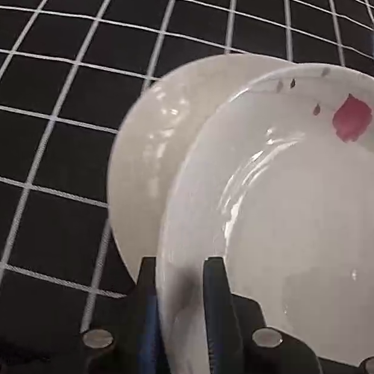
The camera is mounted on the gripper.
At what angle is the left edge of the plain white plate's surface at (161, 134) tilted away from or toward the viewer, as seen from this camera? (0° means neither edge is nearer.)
11 degrees toward
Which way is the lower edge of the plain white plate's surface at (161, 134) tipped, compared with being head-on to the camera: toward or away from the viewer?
toward
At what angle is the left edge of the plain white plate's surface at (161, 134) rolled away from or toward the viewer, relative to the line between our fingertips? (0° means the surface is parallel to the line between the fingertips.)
12 degrees toward
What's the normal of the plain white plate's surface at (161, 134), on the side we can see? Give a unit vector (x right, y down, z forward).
(0.23, -0.31, -0.92)
